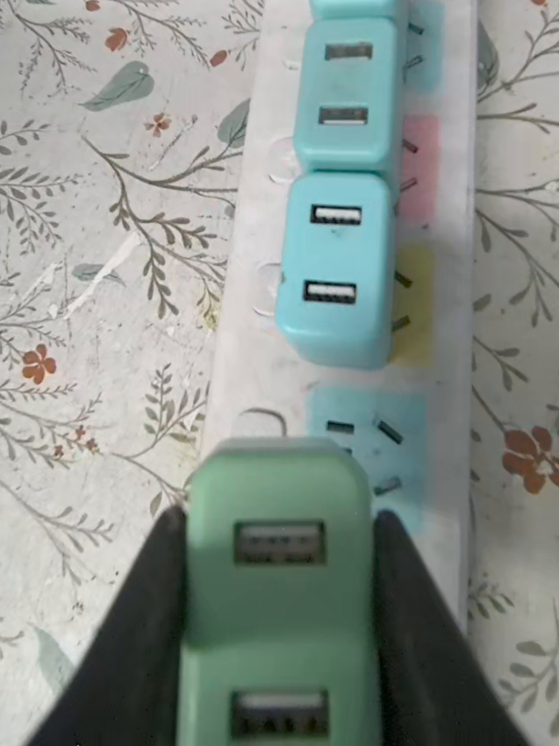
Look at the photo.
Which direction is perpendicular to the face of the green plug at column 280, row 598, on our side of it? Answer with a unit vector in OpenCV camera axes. x=-0.03, y=-0.01, z=-1.00
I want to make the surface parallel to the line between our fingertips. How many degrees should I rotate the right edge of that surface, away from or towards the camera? turn it away from the camera by 2°
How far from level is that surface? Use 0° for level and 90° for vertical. 12°
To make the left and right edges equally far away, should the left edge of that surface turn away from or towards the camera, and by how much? turn it towards the camera by 2°
